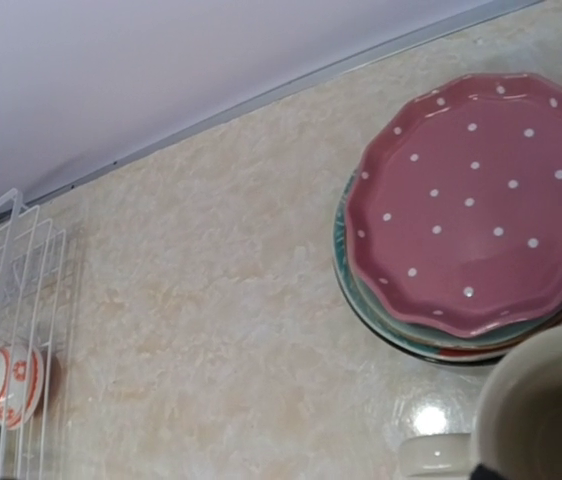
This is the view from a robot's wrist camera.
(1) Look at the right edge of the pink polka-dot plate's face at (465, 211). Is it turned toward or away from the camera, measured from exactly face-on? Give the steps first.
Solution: Normal (right, down, forward): (-0.59, -0.35, -0.73)
Result: toward
